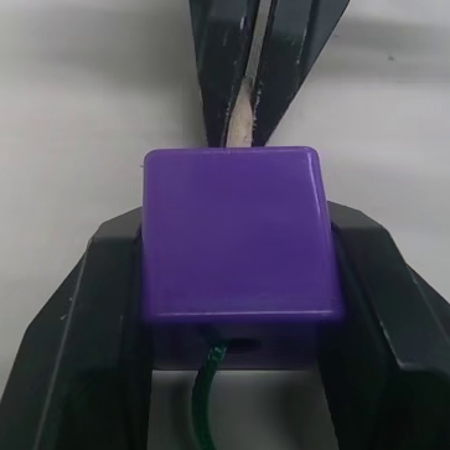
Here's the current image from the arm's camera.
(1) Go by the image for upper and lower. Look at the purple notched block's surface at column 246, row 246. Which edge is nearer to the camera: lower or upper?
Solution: lower
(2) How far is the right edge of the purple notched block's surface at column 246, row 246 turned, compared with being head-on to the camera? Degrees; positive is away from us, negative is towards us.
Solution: 3
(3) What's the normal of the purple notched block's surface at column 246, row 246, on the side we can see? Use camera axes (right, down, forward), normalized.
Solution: (0.02, -0.44, -0.90)
